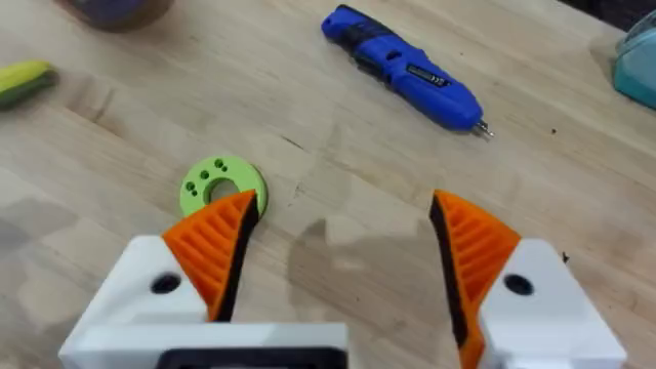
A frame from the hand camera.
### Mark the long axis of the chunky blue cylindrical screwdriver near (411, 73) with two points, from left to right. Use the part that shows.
(331, 10) and (491, 137)

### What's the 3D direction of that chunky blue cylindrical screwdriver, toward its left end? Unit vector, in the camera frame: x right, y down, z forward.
(-0.74, -0.66, 0.15)

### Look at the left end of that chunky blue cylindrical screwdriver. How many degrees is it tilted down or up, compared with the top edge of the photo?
38 degrees up

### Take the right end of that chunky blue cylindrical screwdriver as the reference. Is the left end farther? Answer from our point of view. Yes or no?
yes

